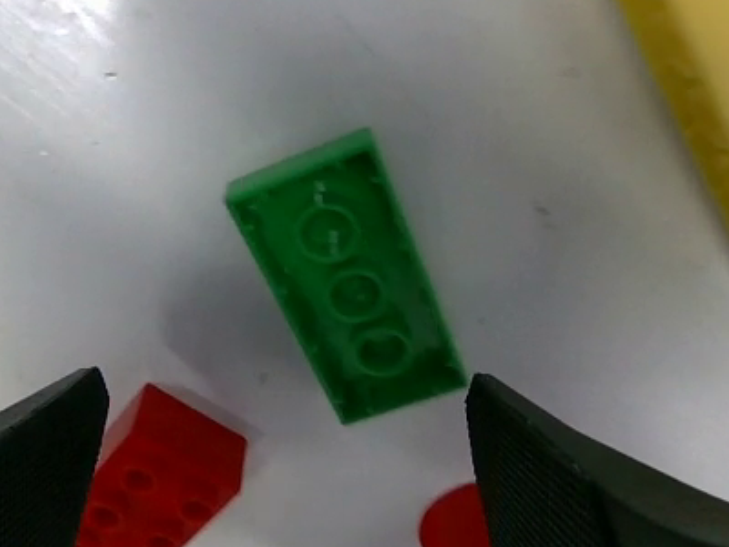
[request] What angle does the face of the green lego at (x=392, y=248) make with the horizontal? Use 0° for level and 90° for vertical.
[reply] 3°
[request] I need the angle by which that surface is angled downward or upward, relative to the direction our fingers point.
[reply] 22° up
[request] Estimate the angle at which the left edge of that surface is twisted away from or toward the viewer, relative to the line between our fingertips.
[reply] 0°
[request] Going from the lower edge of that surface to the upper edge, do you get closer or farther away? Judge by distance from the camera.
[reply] Closer
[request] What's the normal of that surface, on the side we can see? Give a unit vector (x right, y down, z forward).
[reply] x=0.05, y=0.45, z=-0.89
